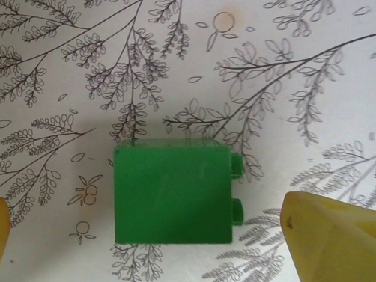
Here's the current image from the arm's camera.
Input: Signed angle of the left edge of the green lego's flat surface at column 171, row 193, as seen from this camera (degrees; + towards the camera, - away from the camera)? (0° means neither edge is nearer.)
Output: 3
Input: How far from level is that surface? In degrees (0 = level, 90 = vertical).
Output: 0°
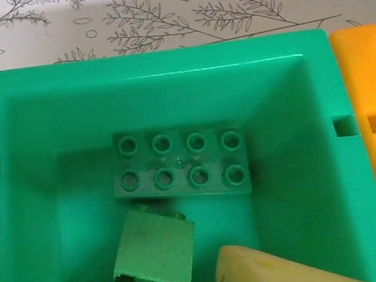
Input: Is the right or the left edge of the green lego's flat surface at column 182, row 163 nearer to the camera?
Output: the left edge
